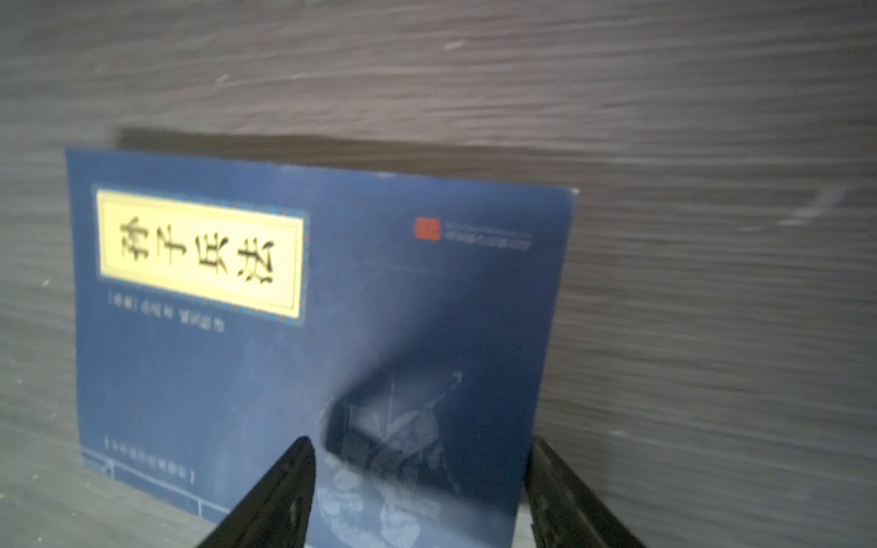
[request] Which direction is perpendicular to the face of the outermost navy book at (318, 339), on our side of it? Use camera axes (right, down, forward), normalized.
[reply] x=-0.19, y=0.08, z=-0.98
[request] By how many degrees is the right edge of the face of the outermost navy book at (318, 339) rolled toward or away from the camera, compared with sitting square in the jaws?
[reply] 15 degrees toward
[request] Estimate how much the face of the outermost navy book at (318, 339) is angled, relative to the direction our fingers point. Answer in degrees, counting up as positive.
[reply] 21
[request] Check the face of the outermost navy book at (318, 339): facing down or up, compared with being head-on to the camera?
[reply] down
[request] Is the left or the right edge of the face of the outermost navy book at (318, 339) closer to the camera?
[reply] right
